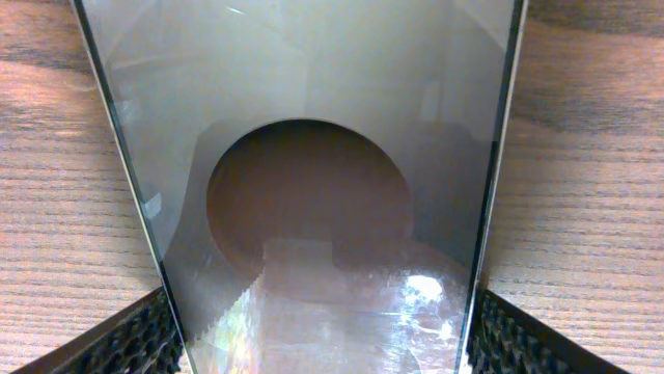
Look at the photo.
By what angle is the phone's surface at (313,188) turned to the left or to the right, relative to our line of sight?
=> 5 degrees left
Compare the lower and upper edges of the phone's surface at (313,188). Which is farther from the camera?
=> Lower
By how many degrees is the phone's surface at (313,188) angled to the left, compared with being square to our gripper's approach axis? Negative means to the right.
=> 1
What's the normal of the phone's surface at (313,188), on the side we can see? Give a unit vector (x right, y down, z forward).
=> [-0.03, 0.39, -0.92]
